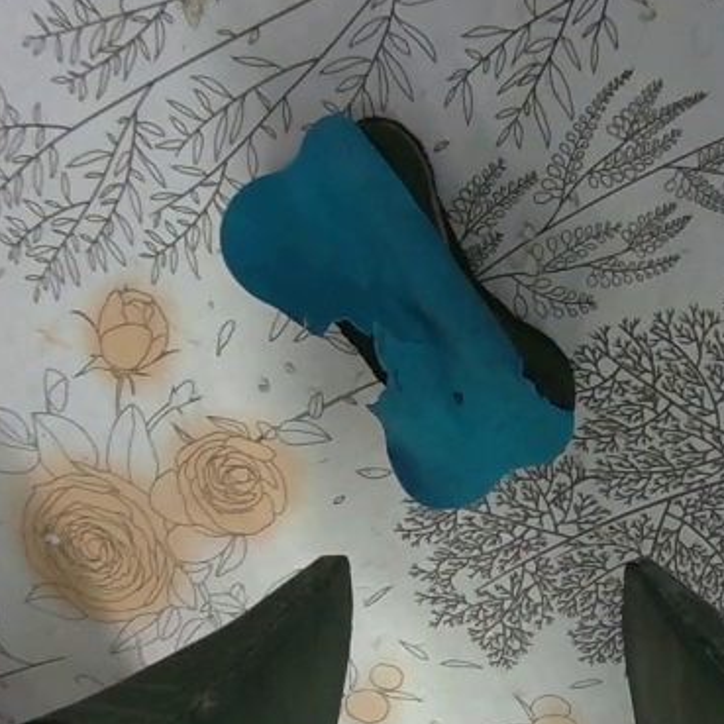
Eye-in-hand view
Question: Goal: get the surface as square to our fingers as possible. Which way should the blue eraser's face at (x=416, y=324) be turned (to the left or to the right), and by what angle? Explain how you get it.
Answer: Normal (right, down, forward): (-0.18, 0.31, -0.93)
Fingers: (0.11, -0.68, 0.72)
Result: Turn it 2 degrees to the right

